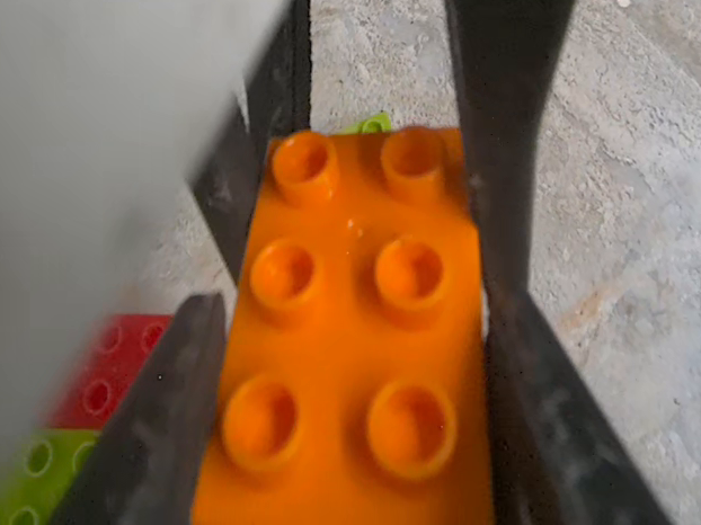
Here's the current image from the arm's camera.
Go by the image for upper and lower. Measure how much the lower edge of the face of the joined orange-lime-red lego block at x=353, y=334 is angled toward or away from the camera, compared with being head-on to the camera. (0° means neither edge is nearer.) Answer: Toward by 21 degrees.
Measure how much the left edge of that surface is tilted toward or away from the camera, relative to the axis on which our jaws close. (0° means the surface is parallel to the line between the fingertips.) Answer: 0 degrees.
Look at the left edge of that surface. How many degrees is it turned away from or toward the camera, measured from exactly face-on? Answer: Away by 1 degree.
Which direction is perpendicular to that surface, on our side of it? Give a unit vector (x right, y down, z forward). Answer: (-0.01, -0.43, -0.90)
